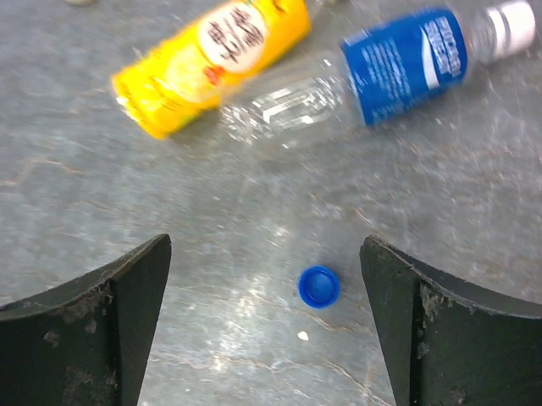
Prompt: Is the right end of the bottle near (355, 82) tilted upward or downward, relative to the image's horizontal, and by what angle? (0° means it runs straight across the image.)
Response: 21° up.

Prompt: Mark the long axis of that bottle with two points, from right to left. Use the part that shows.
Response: (534, 15) and (224, 132)

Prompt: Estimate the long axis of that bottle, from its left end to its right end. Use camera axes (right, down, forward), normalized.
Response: [0.92, -0.28, -0.27]

